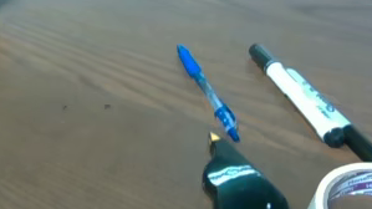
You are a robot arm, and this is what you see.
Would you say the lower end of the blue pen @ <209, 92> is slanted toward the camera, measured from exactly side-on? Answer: Yes
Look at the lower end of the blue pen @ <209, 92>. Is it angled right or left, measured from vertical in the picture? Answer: Right
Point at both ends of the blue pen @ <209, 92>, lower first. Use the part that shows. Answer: <241, 139> and <177, 46>
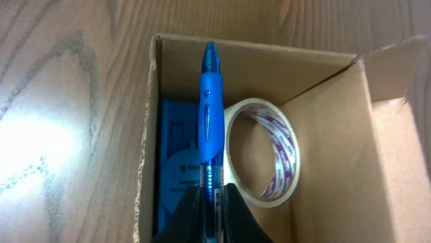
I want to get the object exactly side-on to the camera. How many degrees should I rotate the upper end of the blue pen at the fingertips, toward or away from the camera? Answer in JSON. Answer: {"turn": "toward", "degrees": 7}
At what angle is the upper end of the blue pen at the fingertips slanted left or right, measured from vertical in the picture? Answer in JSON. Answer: {"direction": "left", "degrees": 1}
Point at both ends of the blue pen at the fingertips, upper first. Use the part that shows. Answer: <211, 42> and <212, 241>
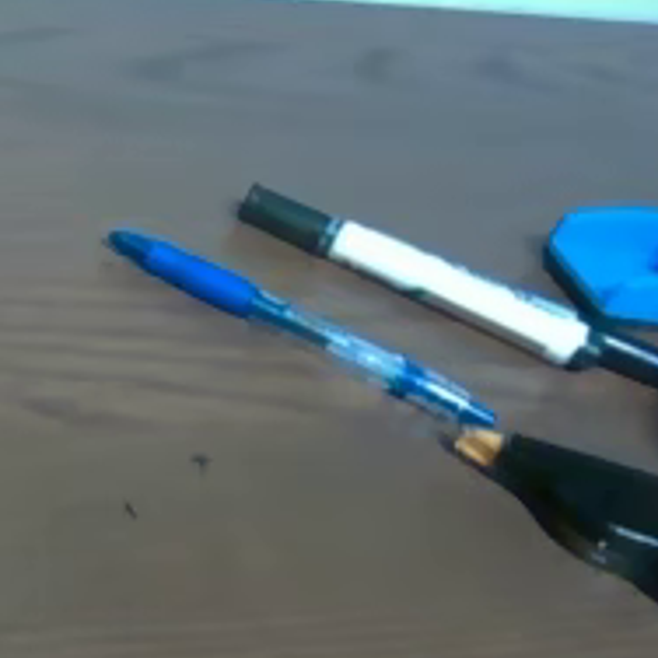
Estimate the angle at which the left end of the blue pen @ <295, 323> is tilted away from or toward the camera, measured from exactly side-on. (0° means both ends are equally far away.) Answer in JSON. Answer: {"direction": "toward", "degrees": 2}
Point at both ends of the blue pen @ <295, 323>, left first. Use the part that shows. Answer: <110, 234> and <497, 422>
